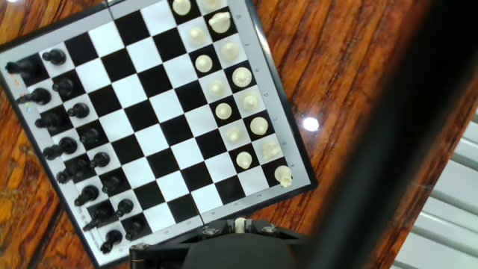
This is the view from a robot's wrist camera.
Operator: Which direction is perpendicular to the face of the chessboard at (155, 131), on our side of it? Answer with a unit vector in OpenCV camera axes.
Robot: (0.01, 0.18, -0.98)
